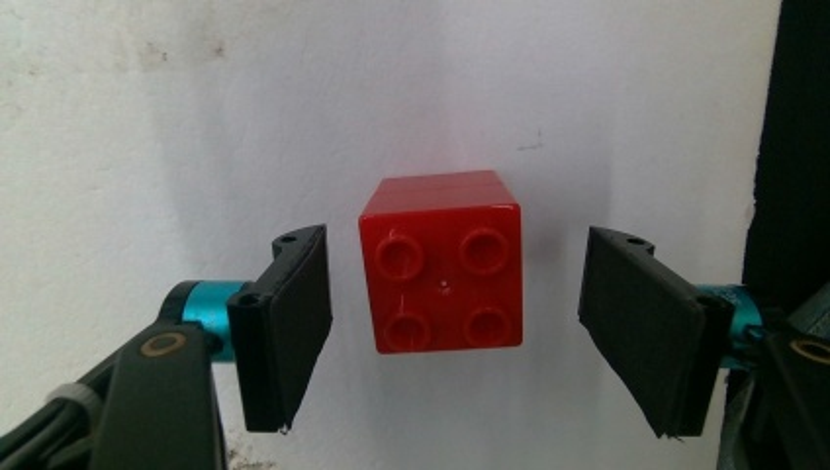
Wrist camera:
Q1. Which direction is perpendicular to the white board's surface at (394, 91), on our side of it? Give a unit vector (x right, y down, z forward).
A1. [-0.04, 0.26, -0.96]

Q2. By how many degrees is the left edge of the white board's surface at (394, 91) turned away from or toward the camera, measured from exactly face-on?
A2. 5 degrees away from the camera

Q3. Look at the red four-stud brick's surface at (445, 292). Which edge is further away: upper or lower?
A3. The lower edge

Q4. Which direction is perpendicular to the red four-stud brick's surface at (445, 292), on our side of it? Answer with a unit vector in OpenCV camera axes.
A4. [-0.03, 0.26, -0.96]

